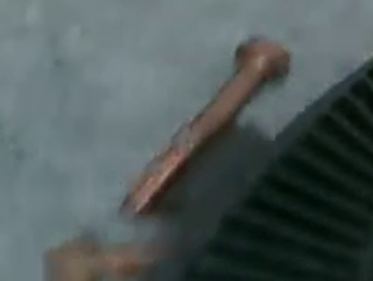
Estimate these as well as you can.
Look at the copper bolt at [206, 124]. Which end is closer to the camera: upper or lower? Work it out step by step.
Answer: Ends: upper [278, 43]; lower [126, 213]
Axis, lower to upper (right, down, forward): [0.59, -0.69, 0.42]
Result: the lower end
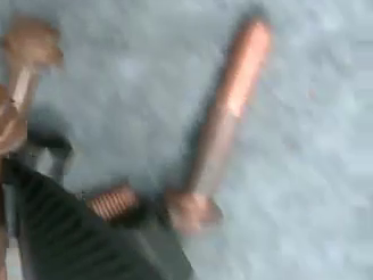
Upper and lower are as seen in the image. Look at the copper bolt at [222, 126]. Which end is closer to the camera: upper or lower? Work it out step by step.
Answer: Ends: upper [260, 18]; lower [185, 233]
Axis, lower to upper (right, down, forward): [0.30, -0.91, -0.28]
Result: the upper end
